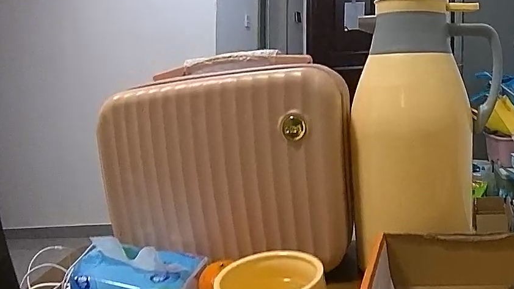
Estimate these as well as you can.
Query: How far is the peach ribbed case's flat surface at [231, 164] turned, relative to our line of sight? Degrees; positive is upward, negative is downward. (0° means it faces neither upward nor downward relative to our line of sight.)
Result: -13
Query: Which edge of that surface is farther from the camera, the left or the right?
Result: The left edge
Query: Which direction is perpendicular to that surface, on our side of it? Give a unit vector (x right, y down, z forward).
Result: x=-0.27, y=0.17, z=-0.95
